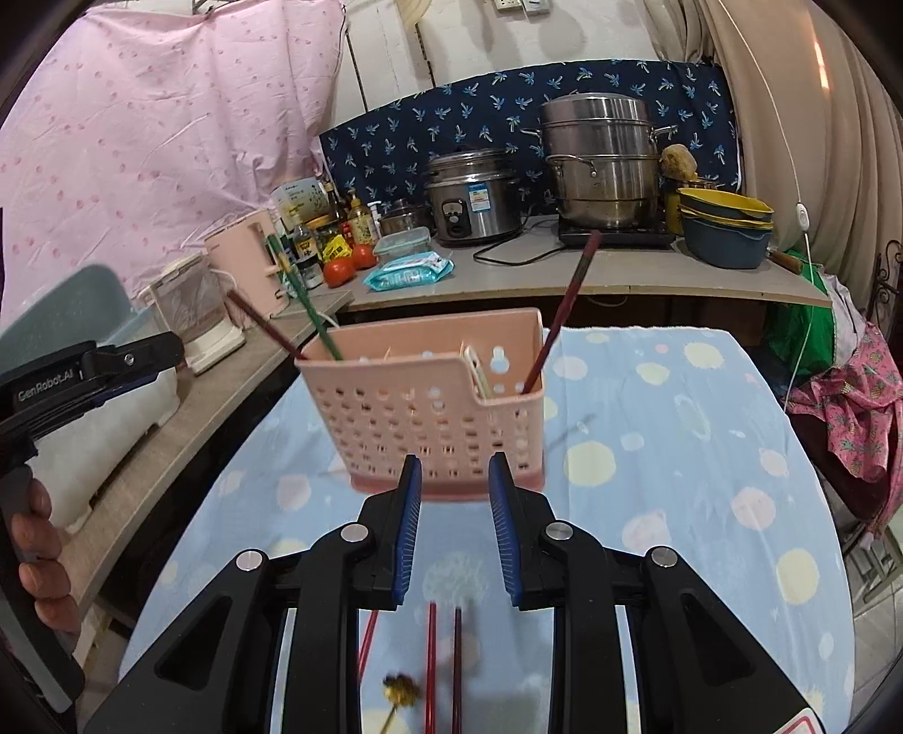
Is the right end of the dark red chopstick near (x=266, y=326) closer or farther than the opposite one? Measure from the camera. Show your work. Ends: right (x=304, y=361); left (x=229, y=290)
Axis, left to right (right, down, forward): [0.54, 0.62, 0.57]
Result: Farther
